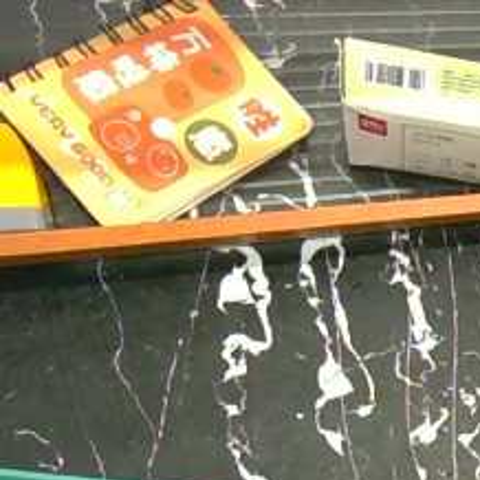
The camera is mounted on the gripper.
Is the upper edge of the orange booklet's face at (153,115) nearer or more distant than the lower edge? More distant.
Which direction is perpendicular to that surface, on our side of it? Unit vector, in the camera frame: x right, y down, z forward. [-0.04, -0.44, -0.90]
